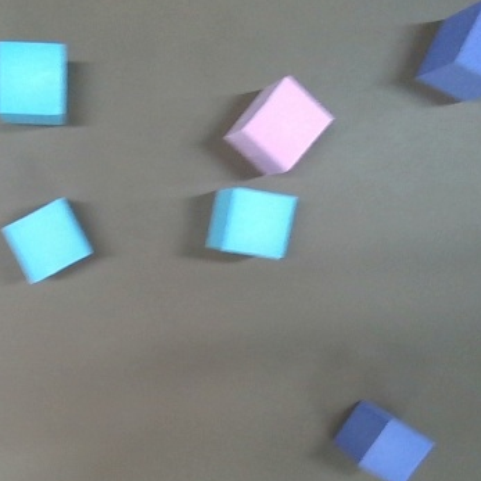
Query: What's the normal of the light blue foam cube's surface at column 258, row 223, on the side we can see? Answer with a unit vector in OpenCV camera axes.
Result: [0.29, 0.05, -0.96]
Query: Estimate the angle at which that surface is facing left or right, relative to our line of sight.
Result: right by 19 degrees
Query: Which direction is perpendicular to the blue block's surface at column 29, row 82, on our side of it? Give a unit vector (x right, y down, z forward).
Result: [0.30, 0.05, -0.95]
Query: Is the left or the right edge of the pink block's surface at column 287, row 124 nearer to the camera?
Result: left
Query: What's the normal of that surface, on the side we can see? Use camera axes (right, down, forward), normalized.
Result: [0.29, 0.06, -0.96]
